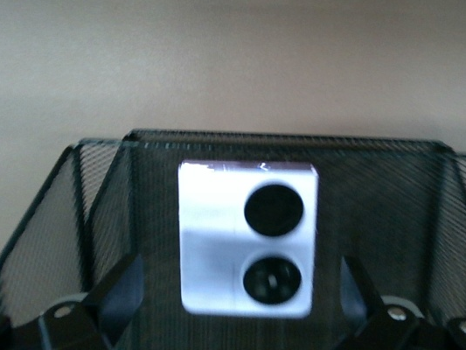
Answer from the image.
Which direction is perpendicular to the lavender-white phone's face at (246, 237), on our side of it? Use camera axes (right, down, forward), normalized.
(-0.12, 0.25, -0.96)
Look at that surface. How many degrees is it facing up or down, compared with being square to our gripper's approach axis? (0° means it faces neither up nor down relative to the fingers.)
2° down.
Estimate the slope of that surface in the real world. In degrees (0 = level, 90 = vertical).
2°.
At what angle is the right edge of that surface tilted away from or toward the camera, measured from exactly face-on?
5° toward.
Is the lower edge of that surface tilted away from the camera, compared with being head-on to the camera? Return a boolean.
True
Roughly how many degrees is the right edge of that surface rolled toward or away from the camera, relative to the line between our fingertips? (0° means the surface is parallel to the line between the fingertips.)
2° toward.
